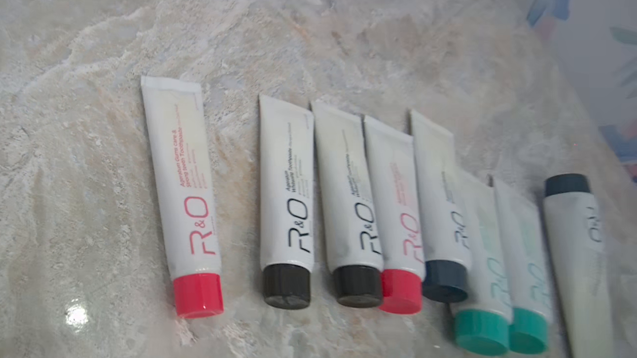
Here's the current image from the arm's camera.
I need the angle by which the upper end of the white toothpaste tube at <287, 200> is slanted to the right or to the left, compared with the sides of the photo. 0°
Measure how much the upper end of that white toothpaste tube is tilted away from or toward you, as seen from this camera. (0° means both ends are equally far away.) Away from me by 38°
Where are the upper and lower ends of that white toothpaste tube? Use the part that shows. <288, 93> and <287, 309>
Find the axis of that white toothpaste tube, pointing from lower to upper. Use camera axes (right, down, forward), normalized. x=-0.05, y=-0.79, z=0.62
